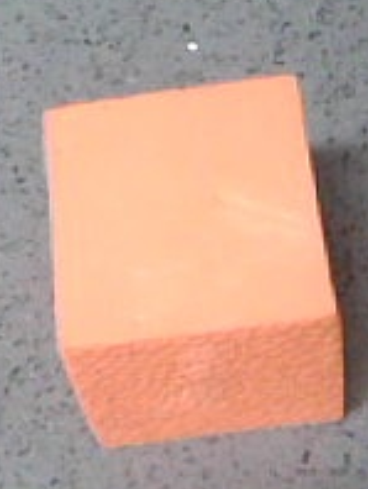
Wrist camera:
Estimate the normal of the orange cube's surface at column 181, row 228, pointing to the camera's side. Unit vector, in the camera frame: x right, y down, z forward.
x=-0.12, y=-0.46, z=-0.88
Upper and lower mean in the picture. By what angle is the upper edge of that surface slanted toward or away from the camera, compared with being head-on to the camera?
away by 28°
